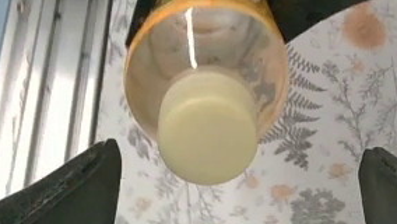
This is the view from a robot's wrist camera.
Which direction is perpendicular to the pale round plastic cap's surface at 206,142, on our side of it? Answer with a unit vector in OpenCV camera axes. (0.00, 0.41, -0.91)
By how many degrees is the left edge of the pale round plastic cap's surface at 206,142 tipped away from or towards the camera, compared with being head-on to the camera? Towards by 1 deg.
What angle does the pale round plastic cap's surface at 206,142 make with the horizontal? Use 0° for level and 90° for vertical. 45 deg.
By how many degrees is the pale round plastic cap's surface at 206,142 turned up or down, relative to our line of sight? Down by 28 deg.
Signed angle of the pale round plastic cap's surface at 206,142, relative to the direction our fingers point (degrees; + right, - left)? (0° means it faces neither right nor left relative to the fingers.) 5
